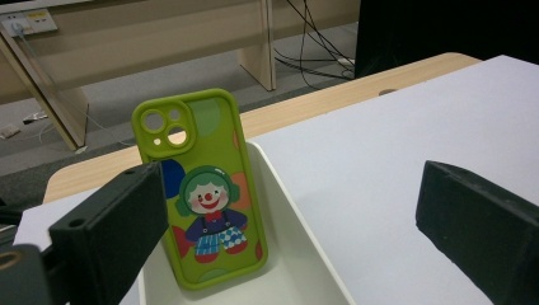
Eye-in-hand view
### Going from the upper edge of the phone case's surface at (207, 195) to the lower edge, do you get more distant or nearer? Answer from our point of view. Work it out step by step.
Normal (right, down, forward): (0.28, 0.14, -0.95)
Result: more distant

